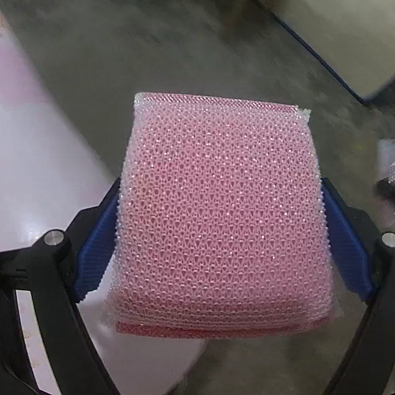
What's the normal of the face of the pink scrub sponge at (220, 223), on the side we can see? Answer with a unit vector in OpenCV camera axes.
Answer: (0.04, -0.33, -0.94)
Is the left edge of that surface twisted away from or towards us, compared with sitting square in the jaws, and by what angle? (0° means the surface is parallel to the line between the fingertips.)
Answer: Towards by 6°.
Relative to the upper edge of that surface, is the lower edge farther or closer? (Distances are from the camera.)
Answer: Closer.
